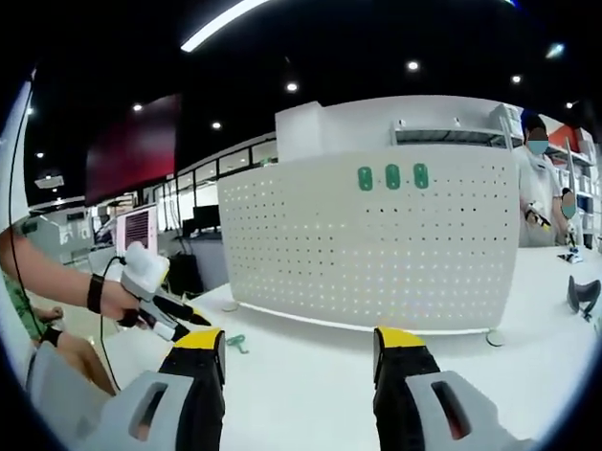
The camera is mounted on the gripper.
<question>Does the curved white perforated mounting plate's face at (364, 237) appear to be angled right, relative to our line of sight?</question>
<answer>no</answer>
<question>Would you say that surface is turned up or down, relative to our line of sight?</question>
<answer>down</answer>
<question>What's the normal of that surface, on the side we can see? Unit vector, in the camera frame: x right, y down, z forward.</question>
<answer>[-0.46, 0.13, -0.88]</answer>
